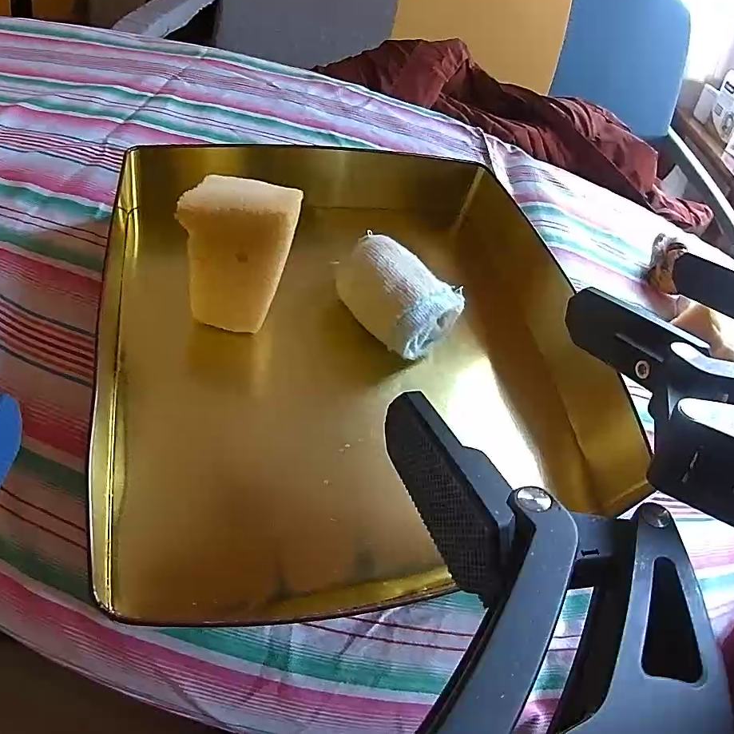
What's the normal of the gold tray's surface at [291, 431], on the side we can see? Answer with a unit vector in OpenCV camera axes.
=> (0.32, -0.54, -0.78)
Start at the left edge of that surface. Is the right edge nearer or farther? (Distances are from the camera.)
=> farther
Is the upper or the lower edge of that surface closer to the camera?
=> lower
